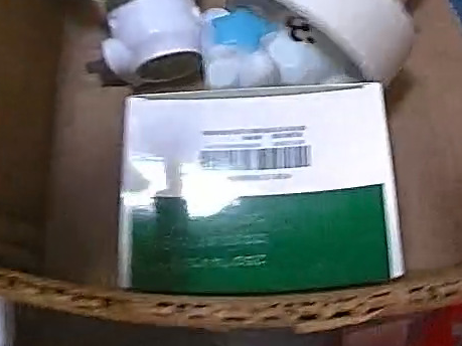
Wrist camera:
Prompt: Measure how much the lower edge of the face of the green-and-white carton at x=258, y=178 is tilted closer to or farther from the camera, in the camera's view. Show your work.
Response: Normal (right, down, forward): x=-0.06, y=-0.13, z=-0.99
Result: closer to the camera by 7 degrees

